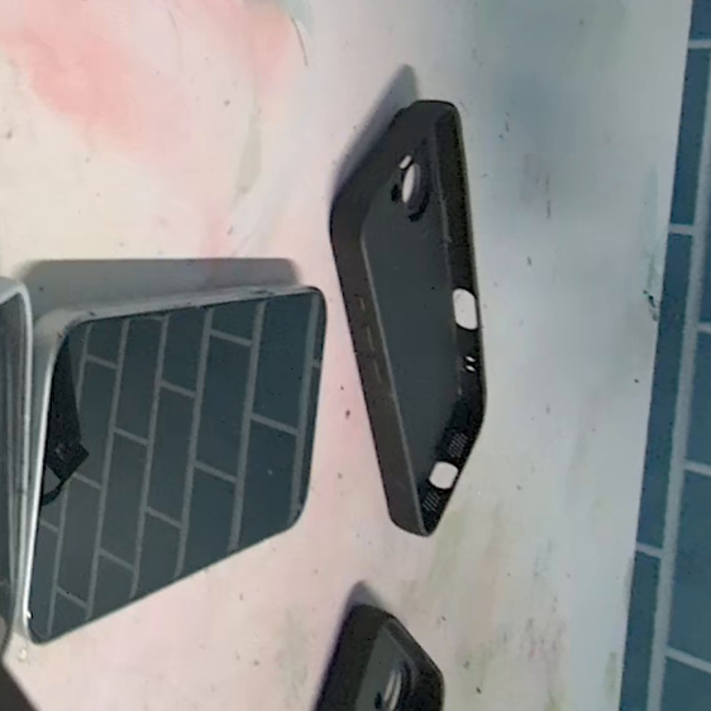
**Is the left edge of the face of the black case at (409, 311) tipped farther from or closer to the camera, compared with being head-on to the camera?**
Closer.

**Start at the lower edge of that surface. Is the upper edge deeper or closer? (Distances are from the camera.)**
Closer.

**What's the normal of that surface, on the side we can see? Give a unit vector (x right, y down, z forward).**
[0.93, 0.20, -0.30]

